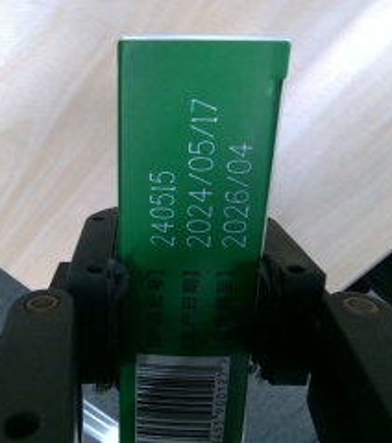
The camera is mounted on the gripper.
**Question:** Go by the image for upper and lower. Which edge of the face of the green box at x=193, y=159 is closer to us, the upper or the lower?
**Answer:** The upper edge.

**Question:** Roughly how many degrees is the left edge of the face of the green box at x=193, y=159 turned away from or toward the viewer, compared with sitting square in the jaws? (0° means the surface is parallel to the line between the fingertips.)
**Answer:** Away from the viewer by 1°.

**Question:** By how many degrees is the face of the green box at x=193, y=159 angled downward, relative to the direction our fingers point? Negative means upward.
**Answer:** 1

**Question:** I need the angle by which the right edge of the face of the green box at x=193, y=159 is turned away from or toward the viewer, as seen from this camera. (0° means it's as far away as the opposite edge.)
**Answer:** Away from the viewer by 6°.

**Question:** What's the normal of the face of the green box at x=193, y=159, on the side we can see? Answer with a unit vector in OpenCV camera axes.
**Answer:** [0.11, 0.32, -0.94]

